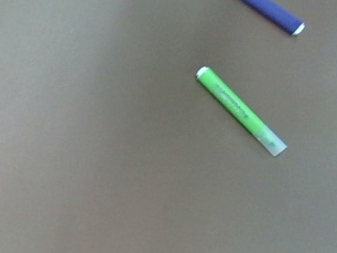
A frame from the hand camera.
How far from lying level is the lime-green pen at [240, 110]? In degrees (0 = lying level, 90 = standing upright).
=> 1°
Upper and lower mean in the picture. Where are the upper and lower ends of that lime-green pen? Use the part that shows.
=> [200, 70] and [281, 152]
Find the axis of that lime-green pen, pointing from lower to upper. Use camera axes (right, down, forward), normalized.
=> [-0.68, -0.73, 0.07]
